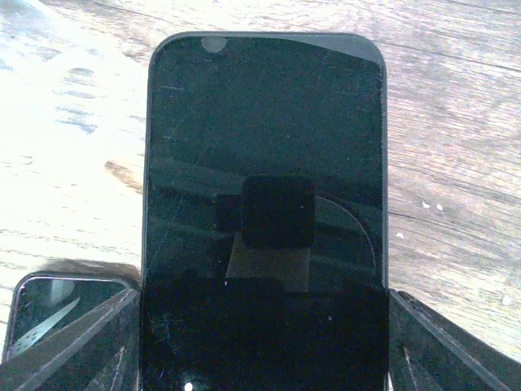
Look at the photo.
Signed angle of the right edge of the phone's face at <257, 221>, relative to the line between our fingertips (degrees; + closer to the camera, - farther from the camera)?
0
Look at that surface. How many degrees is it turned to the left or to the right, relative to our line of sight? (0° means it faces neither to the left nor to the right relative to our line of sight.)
Left by 1 degree.
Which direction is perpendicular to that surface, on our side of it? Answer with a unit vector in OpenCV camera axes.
[-0.01, -0.09, -1.00]
